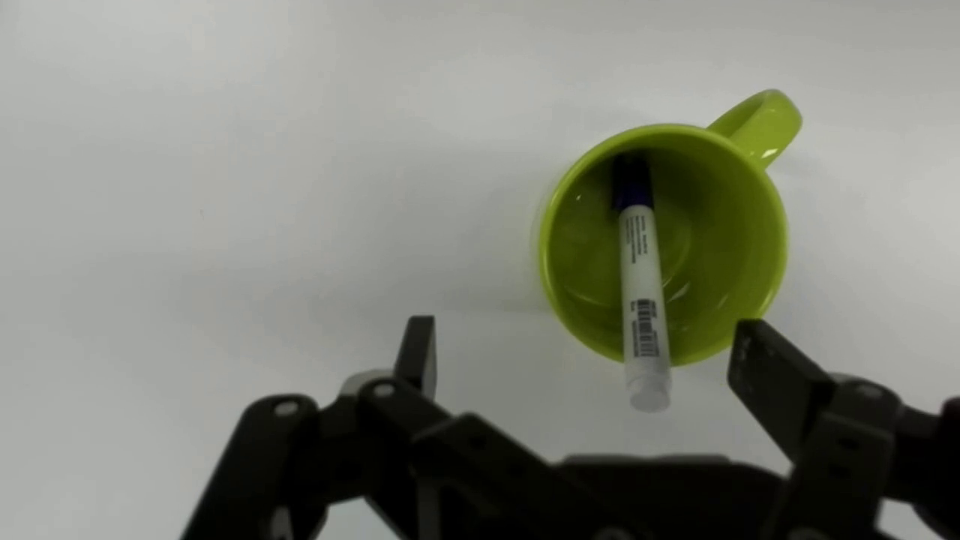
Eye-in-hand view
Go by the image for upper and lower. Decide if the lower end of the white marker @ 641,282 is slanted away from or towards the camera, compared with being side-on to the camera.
Towards.

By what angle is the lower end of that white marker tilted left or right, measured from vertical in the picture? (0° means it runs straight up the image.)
5 degrees right.

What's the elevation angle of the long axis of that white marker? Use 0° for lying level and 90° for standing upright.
52 degrees.

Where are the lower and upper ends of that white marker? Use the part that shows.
651,412 and 631,154

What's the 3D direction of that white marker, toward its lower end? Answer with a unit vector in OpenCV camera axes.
(-0.15, 0.69, -0.71)

